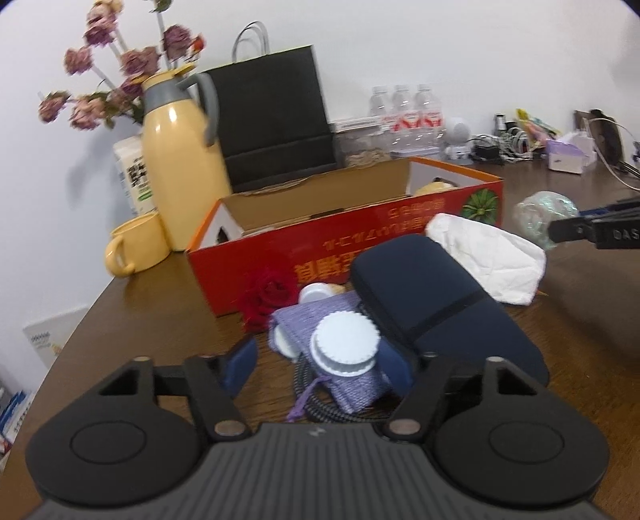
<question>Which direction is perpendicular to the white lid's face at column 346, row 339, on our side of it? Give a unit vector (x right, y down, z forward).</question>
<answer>(-0.13, -0.67, -0.73)</answer>
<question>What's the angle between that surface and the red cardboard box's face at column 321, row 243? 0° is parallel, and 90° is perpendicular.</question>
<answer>72 degrees</answer>
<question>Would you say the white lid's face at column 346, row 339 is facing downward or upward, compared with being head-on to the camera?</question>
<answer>up</answer>
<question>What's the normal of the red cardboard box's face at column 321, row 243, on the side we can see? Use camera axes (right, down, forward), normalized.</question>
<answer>(0.20, 0.44, -0.88)</answer>
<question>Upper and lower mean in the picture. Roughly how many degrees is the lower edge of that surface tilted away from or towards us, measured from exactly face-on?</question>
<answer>away by 23 degrees</answer>
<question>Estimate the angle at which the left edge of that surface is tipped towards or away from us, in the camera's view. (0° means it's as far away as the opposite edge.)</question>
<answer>towards by 13 degrees</answer>
